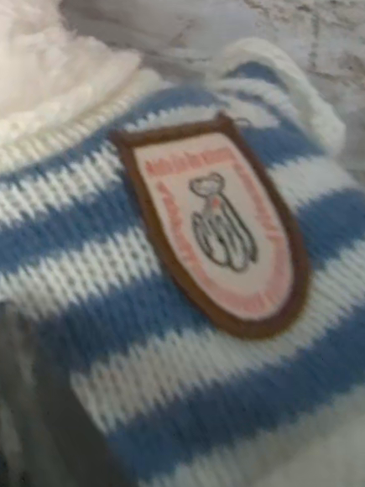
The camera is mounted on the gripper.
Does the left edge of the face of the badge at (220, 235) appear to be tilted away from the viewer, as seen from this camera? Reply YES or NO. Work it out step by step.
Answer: Normal (right, down, forward): [0.55, -0.18, -0.81]
Result: NO
